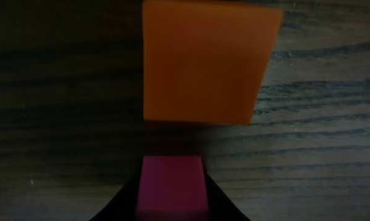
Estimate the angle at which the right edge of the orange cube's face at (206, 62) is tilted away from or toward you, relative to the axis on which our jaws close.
0°
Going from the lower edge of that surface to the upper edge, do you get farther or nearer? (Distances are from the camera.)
Nearer
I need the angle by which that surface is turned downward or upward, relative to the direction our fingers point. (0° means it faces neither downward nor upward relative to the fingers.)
5° downward
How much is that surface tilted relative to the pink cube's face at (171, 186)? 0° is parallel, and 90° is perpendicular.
88°
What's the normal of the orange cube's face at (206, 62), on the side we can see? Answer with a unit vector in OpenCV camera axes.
x=0.04, y=0.52, z=-0.86
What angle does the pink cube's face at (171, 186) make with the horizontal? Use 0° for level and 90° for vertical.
88°
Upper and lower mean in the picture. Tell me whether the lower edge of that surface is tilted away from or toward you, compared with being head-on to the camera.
Toward me
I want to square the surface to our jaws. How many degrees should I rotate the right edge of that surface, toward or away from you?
Turn it 2° toward me
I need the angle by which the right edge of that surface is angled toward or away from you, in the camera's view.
4° away from me
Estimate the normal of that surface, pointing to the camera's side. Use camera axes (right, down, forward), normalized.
x=0.09, y=-0.84, z=-0.54
